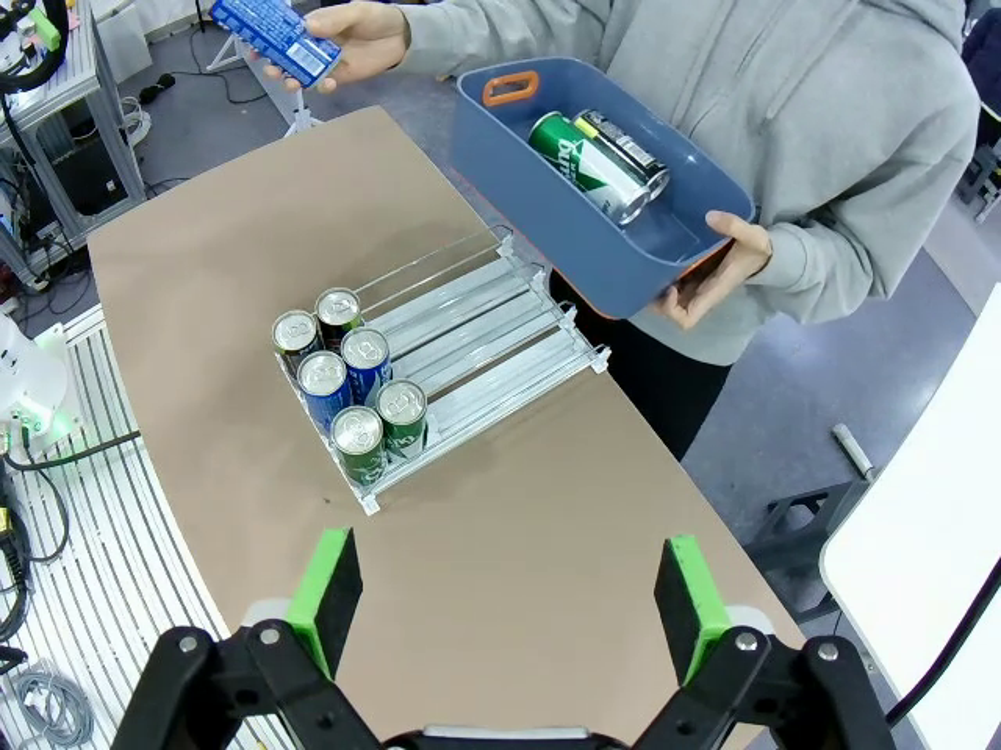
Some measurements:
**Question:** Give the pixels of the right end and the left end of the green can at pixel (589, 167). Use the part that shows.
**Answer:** (640, 213) and (537, 122)

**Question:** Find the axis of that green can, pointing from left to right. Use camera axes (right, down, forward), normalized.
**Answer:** (0.66, 0.73, -0.19)

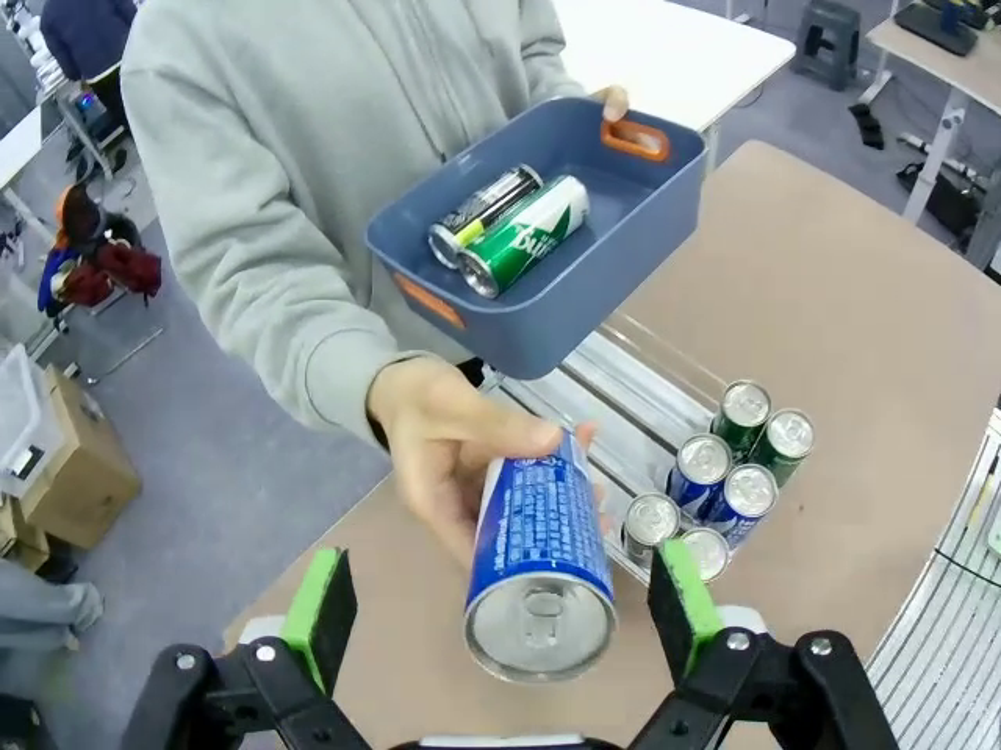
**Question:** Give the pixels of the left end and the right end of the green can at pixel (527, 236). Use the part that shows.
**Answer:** (469, 285) and (585, 188)

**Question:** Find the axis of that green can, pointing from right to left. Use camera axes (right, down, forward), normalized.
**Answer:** (-0.69, 0.67, -0.29)

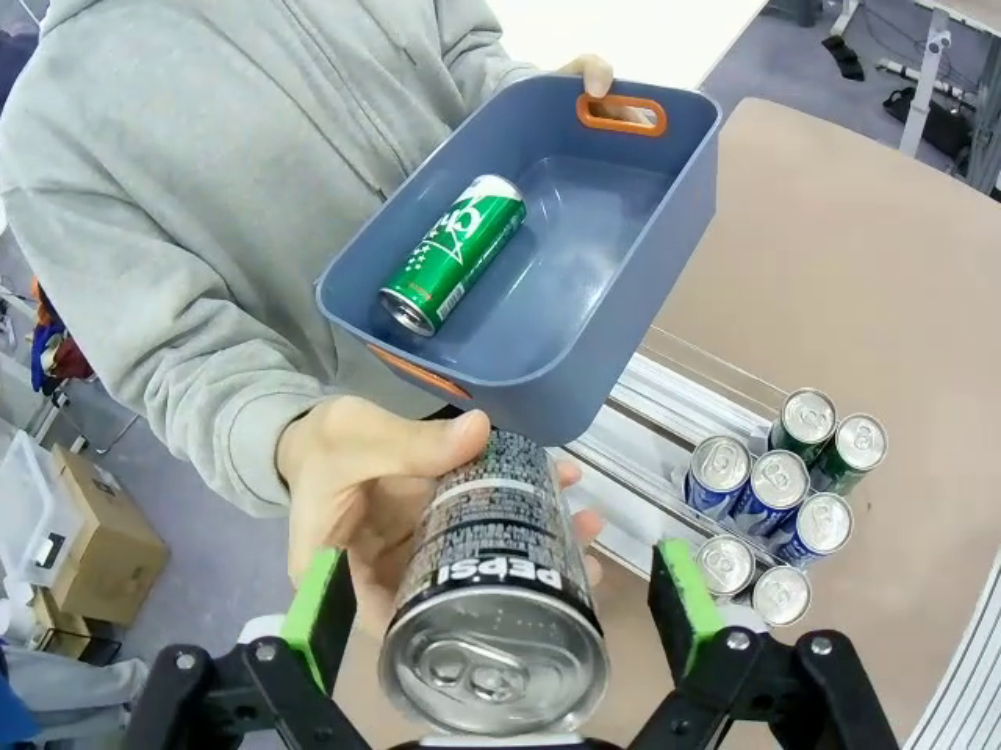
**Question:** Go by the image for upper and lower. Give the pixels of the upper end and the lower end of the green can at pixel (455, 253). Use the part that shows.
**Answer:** (512, 184) and (400, 322)

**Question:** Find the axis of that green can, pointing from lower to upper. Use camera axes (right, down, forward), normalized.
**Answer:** (0.54, -0.78, 0.30)

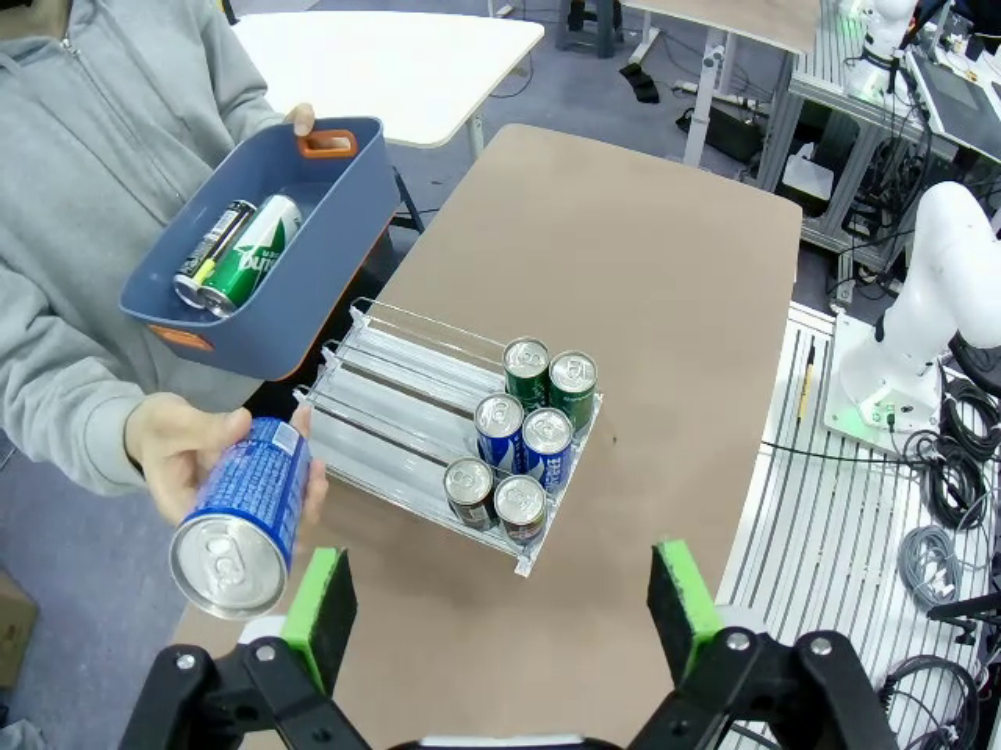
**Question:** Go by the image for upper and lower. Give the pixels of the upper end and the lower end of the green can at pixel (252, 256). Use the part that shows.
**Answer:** (294, 202) and (212, 311)

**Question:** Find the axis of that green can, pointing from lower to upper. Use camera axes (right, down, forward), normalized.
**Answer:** (0.41, -0.83, 0.39)

